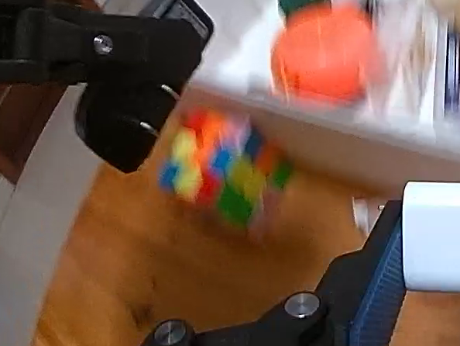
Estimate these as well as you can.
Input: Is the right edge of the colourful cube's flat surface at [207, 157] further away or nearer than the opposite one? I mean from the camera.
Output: nearer
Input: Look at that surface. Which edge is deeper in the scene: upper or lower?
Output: upper
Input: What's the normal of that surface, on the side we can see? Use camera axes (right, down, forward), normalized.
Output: x=-0.55, y=-0.48, z=-0.69
